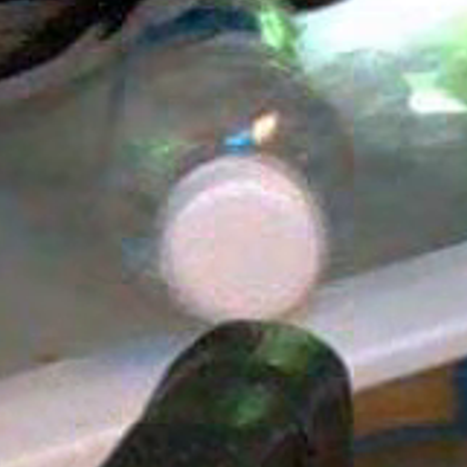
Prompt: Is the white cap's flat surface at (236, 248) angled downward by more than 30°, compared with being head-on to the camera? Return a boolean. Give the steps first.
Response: Normal (right, down, forward): (0.22, 0.24, -0.94)
Result: False

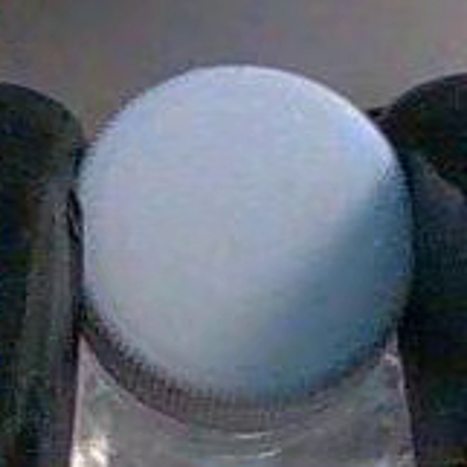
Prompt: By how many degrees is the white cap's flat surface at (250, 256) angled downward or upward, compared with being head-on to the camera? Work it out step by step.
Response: Normal (right, down, forward): (-0.02, -0.16, -0.99)
Result: 8° up.

